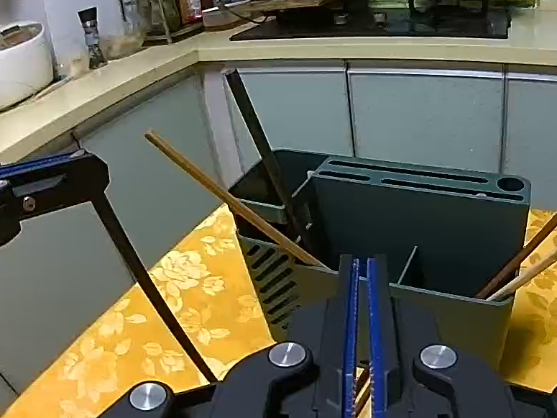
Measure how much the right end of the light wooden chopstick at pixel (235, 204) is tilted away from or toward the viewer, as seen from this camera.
17° away

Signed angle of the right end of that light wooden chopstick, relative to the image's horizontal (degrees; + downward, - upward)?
38

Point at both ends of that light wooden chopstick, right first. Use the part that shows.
(327, 274) and (146, 131)

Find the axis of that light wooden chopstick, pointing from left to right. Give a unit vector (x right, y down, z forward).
[0.73, 0.58, 0.35]

